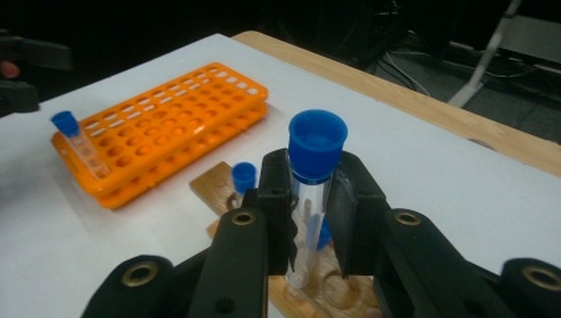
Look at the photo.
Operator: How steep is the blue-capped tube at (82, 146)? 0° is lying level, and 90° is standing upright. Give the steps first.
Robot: Ends: upper (58, 113); lower (103, 177)
Axis, lower to upper (right, down, forward): x=0.03, y=-0.66, z=-0.75
Up: x=-0.02, y=-0.70, z=-0.72
Result: 86°
